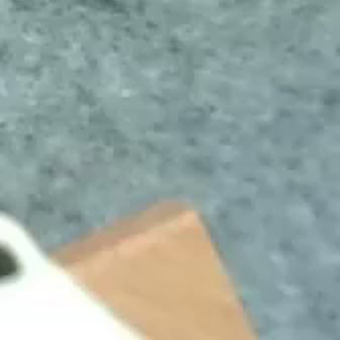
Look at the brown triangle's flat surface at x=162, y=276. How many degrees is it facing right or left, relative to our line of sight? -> 24° right
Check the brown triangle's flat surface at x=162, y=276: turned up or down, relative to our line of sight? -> Down
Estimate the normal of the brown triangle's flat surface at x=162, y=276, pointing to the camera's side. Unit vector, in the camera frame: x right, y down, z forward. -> x=0.42, y=0.08, z=-0.91
